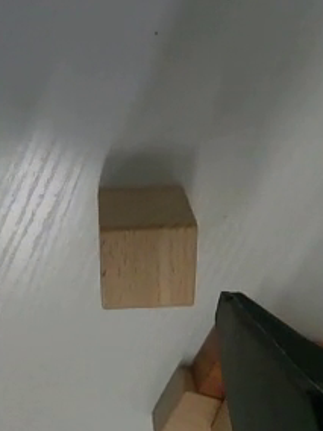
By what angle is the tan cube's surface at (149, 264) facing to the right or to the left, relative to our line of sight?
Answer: 7° right.
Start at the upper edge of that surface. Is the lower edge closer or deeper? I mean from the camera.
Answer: Deeper.
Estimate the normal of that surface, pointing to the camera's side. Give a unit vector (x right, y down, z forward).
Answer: x=0.13, y=0.44, z=-0.89
